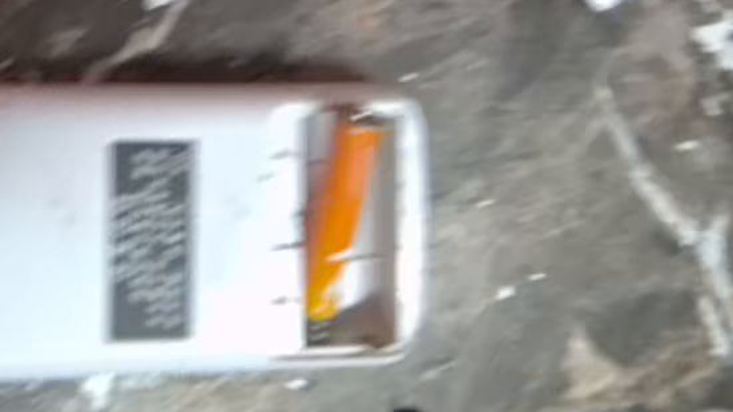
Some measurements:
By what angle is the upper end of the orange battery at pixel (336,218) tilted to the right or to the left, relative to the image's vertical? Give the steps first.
Ends: upper (359,117); lower (313,324)
Result: Right by 13 degrees

